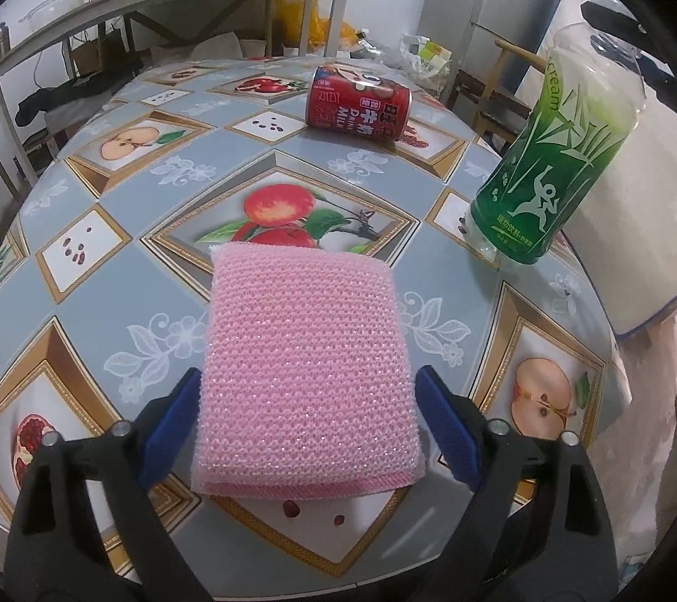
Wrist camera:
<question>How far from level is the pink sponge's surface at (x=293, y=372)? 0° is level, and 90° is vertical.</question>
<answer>1°</answer>
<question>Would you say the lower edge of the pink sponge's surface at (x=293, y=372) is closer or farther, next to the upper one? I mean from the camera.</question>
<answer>closer</answer>
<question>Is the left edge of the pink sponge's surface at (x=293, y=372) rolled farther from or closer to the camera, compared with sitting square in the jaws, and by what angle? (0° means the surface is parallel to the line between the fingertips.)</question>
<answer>7° closer</answer>
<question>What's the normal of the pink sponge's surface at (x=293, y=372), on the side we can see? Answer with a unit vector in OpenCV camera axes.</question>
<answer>x=0.21, y=-0.49, z=-0.85</answer>
